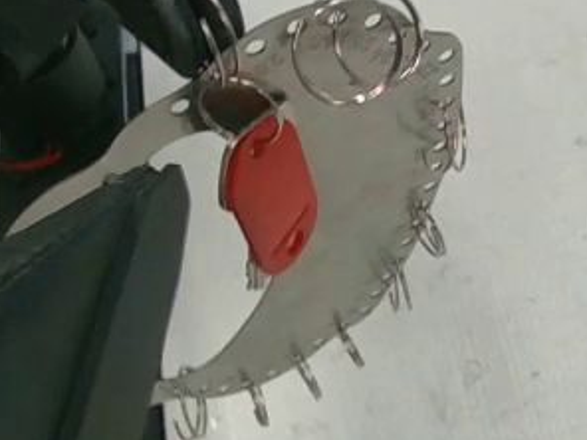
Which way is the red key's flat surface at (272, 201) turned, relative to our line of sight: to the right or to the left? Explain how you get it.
Normal (right, down, forward): x=0.48, y=0.64, z=-0.60
Result: Right

